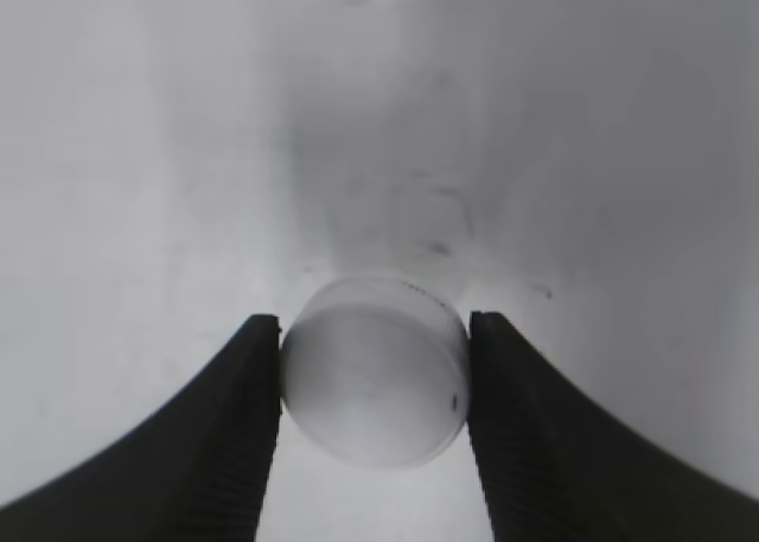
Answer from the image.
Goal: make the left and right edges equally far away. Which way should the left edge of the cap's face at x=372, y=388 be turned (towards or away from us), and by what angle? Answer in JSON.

{"turn": "towards", "degrees": 11}

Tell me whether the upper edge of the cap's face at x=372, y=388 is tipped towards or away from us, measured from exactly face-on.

Towards

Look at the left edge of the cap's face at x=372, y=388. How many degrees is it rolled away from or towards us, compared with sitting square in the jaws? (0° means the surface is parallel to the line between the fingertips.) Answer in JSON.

{"direction": "away", "degrees": 11}

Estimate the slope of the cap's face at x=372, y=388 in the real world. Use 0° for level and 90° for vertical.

5 deg

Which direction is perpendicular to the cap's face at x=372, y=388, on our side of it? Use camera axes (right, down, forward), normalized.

(-0.17, 0.30, -0.94)

